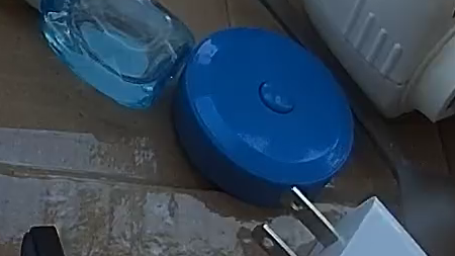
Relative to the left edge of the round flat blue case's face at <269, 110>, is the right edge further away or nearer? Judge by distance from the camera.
further away
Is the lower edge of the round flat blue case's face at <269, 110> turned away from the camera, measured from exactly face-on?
no
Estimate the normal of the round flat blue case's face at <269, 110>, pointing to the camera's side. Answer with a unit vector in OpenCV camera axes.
x=0.37, y=-0.48, z=-0.80
